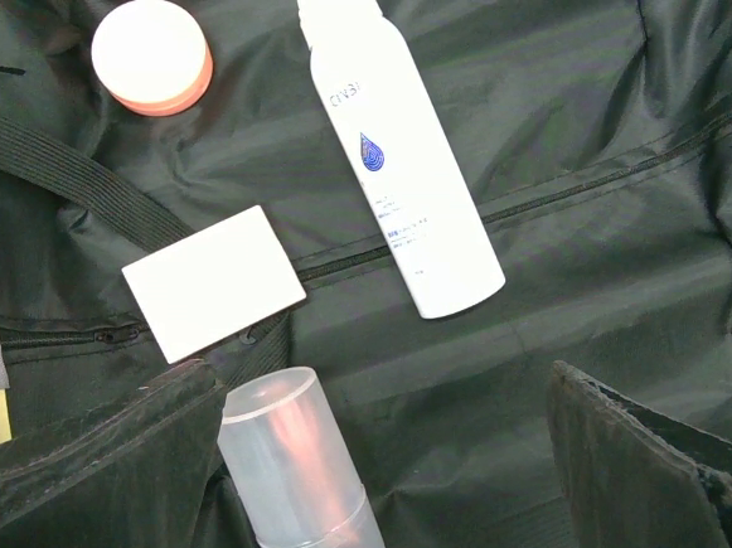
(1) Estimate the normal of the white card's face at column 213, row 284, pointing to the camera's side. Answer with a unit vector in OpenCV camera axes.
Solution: [0.09, -0.09, -0.99]
